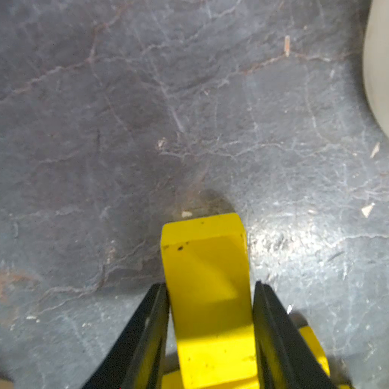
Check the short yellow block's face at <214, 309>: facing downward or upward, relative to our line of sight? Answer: down
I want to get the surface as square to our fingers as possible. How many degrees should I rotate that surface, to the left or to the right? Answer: turn it left by 2°
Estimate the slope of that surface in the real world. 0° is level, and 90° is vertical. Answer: 4°
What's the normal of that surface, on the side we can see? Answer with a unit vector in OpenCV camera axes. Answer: (-0.02, 0.31, -0.95)
